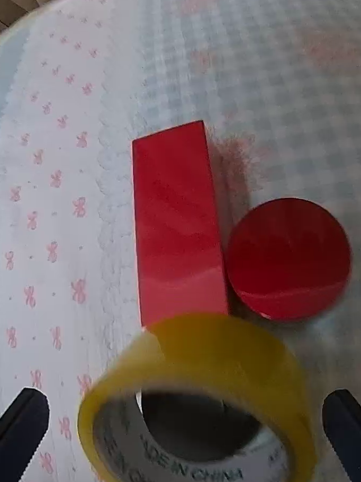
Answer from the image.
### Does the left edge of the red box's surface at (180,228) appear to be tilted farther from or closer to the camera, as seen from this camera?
Farther.

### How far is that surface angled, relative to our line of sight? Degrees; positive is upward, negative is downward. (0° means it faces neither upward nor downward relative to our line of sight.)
22

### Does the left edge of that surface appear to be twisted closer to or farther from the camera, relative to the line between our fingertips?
Farther.

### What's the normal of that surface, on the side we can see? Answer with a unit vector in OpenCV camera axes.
(-0.40, -0.31, -0.86)

